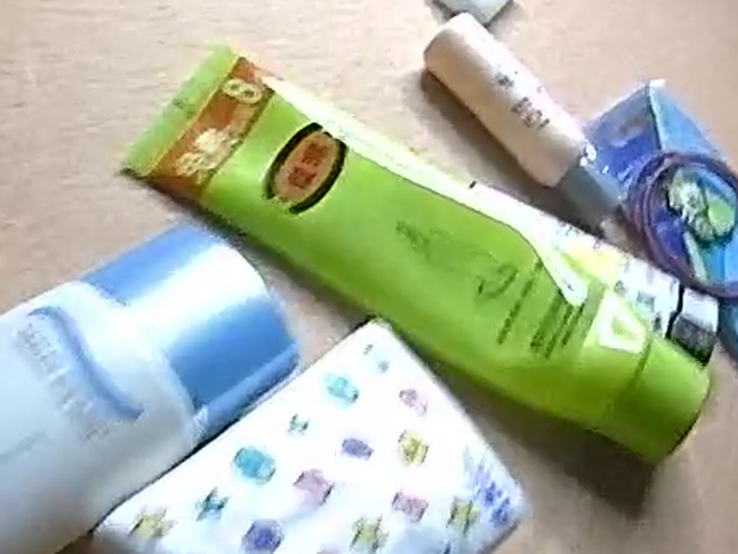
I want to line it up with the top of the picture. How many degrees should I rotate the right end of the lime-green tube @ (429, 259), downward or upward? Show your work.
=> Ends: right (686, 434); left (162, 96)
Result: Turn it up by 33 degrees.
